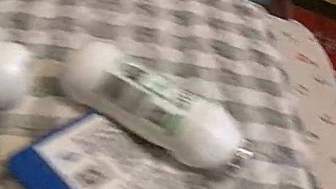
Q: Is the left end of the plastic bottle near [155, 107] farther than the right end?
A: Yes
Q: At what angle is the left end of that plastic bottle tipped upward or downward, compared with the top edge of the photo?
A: Upward by 30°
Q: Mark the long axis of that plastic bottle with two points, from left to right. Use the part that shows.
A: [67, 59] and [241, 159]
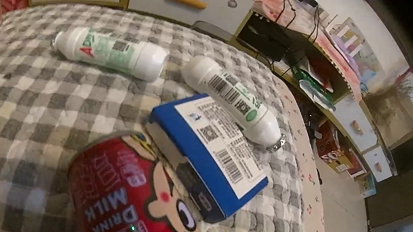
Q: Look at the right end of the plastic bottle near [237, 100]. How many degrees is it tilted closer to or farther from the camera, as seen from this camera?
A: 0°
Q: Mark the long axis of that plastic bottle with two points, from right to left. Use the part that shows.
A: [279, 148] and [189, 59]
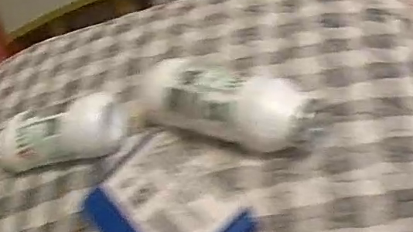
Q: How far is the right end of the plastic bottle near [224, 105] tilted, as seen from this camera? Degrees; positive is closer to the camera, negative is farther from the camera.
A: 36
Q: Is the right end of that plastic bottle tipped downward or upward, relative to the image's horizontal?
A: Downward
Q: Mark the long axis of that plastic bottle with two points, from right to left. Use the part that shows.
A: [308, 128] and [141, 84]
